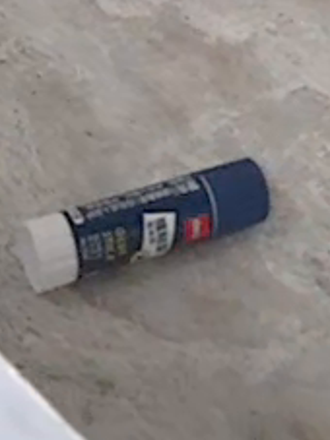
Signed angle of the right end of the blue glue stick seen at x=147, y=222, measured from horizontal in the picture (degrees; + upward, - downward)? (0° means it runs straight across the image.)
16
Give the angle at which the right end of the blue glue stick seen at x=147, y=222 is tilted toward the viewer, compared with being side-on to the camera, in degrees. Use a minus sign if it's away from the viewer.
-20
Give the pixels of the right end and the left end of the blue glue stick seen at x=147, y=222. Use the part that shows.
x=268, y=187 and x=23, y=259
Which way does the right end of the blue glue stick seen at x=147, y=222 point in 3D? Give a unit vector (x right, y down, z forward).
(0.91, -0.24, 0.35)
